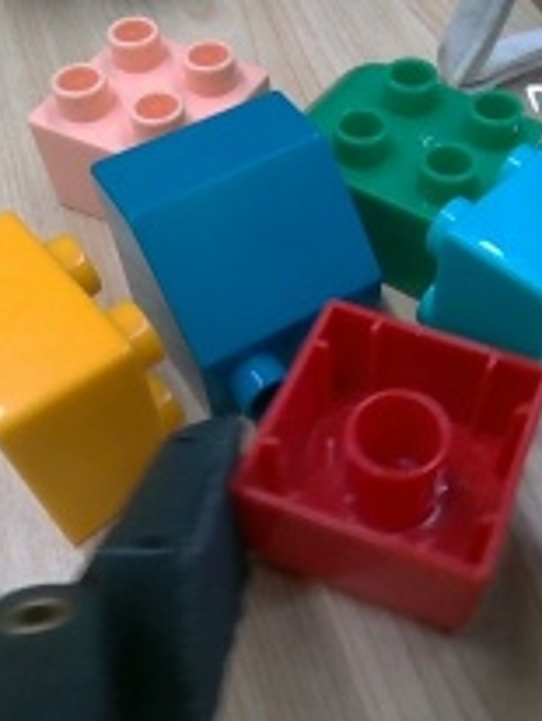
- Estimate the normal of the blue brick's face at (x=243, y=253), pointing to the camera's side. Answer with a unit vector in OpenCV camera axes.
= (0.26, 0.07, -0.96)
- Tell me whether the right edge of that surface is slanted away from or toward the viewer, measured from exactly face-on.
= away
